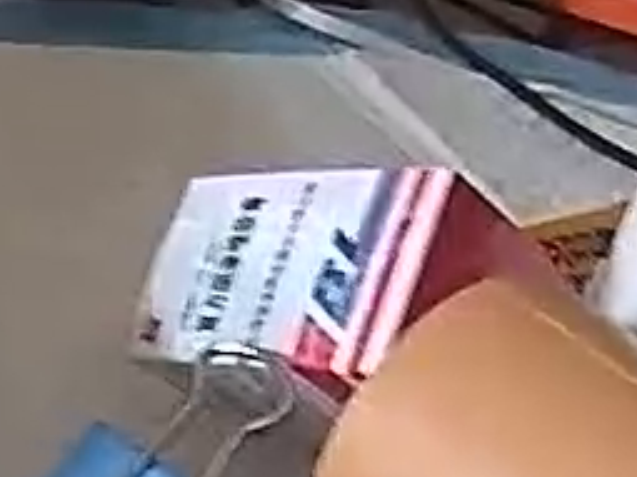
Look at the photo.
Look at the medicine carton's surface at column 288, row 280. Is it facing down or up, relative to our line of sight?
up

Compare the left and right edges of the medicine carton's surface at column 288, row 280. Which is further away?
left

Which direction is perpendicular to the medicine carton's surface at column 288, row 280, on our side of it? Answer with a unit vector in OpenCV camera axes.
x=-0.56, y=-0.47, z=-0.68

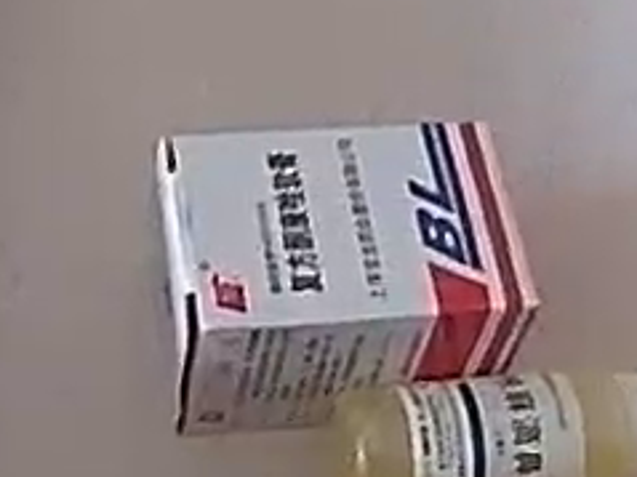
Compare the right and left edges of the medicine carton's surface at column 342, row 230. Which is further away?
right

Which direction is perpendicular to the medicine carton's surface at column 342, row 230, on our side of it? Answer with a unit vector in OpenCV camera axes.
x=0.15, y=-0.53, z=-0.83

